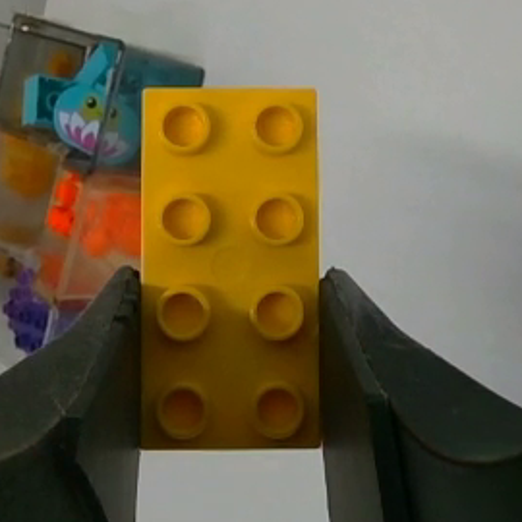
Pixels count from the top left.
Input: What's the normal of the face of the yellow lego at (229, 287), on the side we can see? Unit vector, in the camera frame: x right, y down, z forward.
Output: x=0.05, y=-0.05, z=-1.00
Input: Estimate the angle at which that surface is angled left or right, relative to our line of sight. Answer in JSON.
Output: {"direction": "right", "degrees": 1}
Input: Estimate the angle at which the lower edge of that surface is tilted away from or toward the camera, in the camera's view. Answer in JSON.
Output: {"direction": "toward", "degrees": 1}
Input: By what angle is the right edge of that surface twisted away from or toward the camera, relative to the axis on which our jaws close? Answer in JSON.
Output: {"direction": "away", "degrees": 2}
